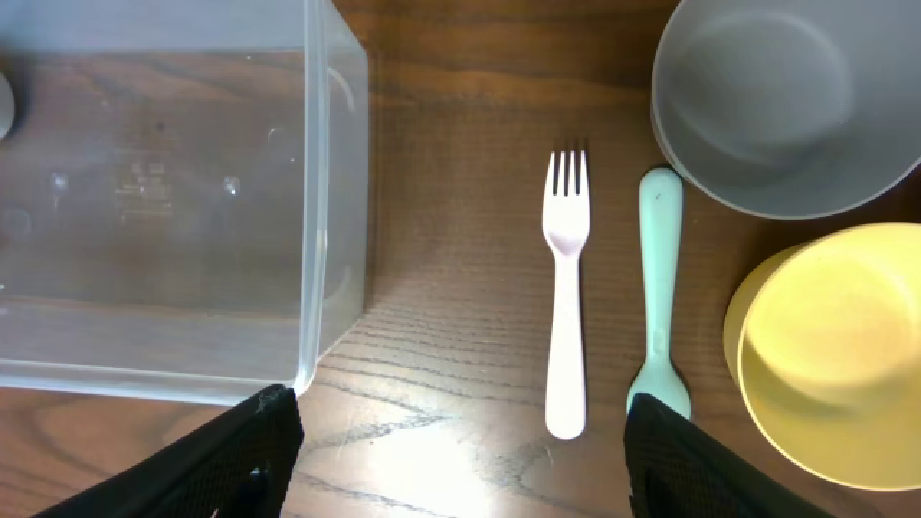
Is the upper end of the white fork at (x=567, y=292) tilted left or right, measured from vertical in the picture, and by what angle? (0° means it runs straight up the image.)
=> right by 1°
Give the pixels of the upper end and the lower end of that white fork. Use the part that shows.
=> (x=568, y=150) and (x=564, y=439)
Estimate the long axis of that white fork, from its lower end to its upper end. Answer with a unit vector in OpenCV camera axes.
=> (0.00, -1.00, -0.06)
